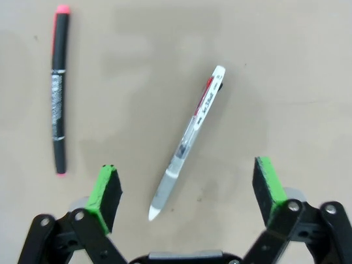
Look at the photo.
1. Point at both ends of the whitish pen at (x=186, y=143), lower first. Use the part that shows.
(x=149, y=220) and (x=221, y=66)
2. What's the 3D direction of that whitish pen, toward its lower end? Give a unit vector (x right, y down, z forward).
[-0.39, 0.87, 0.31]
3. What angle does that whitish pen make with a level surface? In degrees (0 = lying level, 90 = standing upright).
3°.
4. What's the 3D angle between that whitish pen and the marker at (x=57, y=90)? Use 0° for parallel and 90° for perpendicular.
17°.
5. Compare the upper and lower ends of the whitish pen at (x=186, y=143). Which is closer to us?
Upper.
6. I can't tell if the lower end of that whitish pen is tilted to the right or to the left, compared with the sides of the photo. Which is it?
Left.
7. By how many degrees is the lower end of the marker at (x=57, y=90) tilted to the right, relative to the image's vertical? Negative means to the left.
-1
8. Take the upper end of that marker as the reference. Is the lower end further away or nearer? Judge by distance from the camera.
Further away.
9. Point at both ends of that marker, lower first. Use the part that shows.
(x=62, y=175) and (x=64, y=5)
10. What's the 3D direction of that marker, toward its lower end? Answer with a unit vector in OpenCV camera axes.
[-0.10, 0.94, 0.31]
